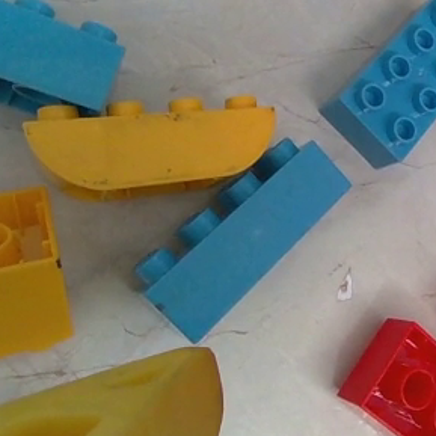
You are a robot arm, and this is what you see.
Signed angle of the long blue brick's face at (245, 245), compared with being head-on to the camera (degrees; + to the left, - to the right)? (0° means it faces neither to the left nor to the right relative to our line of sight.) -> -15
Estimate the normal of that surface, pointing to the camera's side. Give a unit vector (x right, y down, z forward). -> [0.21, -0.07, -0.97]
